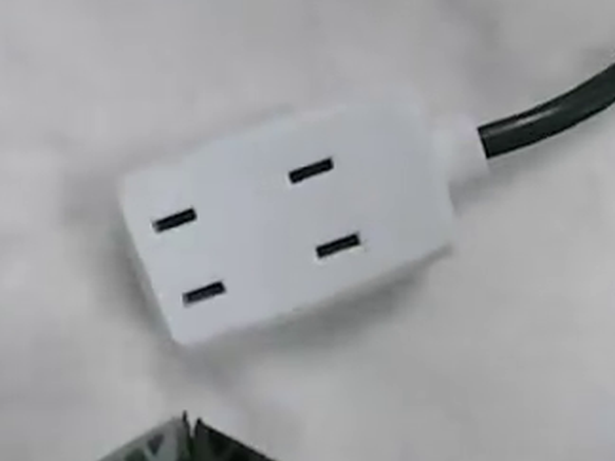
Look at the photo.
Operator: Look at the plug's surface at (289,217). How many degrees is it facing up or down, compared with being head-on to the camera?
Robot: 11° down
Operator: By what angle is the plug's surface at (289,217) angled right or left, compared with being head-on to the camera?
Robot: 1° right
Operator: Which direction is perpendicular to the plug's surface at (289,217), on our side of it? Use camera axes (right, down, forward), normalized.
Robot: x=0.04, y=0.21, z=-0.98
